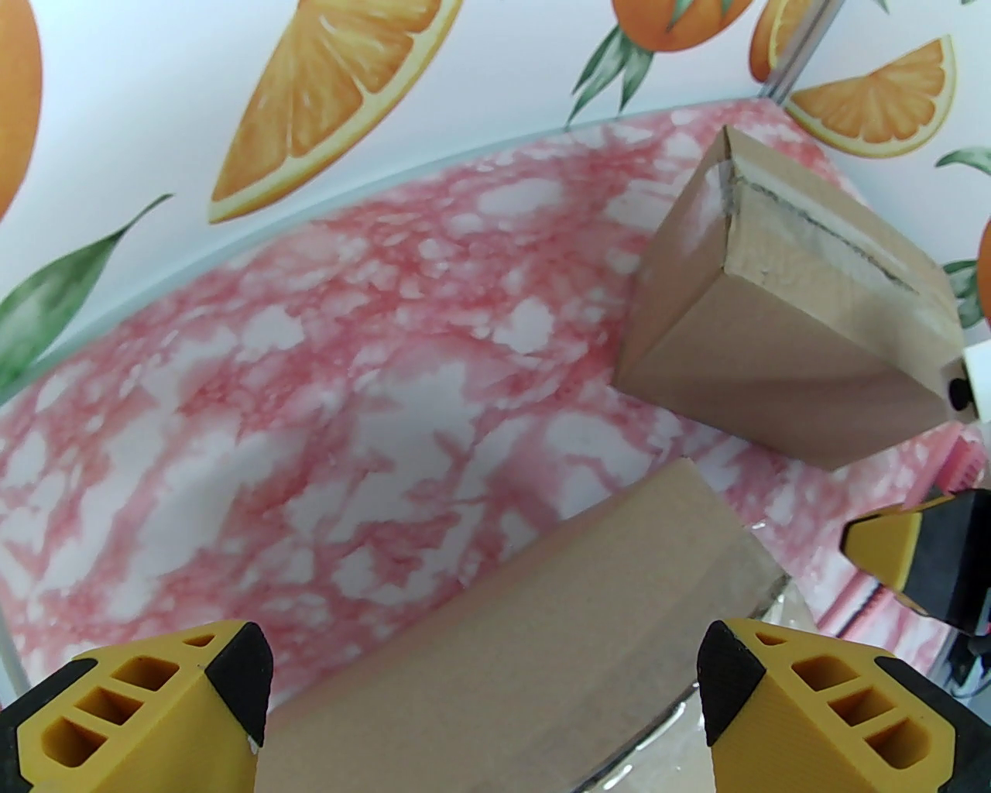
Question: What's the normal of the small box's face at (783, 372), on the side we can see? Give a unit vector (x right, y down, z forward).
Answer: x=-0.30, y=0.88, z=-0.37

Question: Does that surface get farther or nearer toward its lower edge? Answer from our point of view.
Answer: farther

